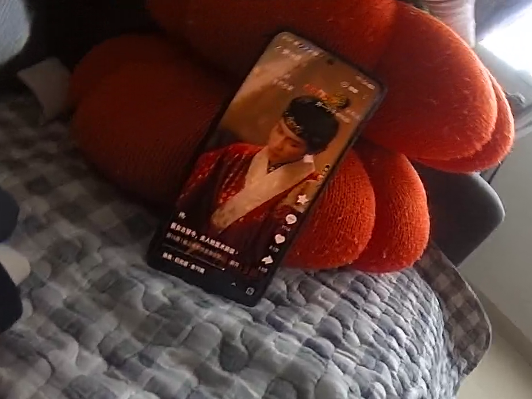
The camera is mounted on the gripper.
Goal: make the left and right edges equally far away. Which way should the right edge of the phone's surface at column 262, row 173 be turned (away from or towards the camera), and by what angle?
turn it towards the camera by 7 degrees
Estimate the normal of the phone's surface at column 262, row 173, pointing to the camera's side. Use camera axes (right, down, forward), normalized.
[0.13, 0.09, -0.99]
